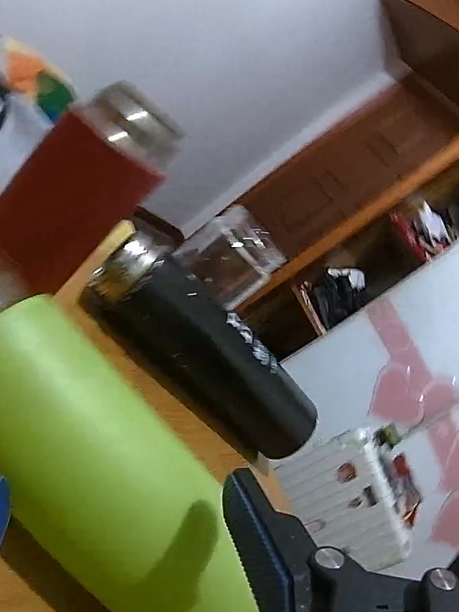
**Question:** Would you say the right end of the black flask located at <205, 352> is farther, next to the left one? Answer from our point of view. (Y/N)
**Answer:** Y

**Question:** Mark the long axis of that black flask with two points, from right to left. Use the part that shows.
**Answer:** <299, 449> and <106, 259>

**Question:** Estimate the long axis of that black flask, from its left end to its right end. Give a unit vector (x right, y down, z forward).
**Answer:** (0.63, 0.67, 0.39)

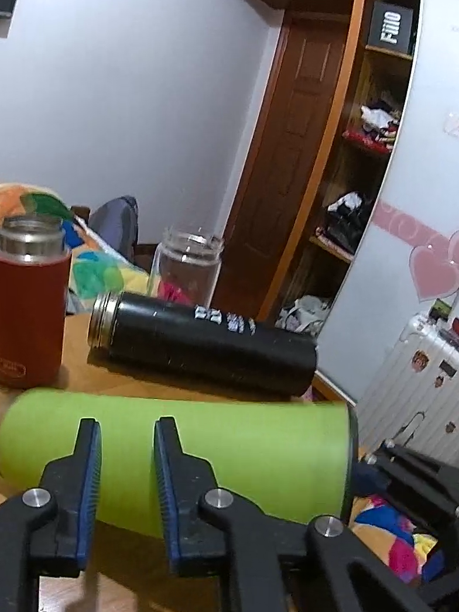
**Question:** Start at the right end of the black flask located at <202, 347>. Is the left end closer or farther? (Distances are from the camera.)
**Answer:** Closer

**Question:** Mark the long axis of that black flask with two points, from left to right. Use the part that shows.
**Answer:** <89, 322> and <314, 373>

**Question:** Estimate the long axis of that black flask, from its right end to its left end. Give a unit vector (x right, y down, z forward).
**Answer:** (-0.95, -0.23, -0.23)

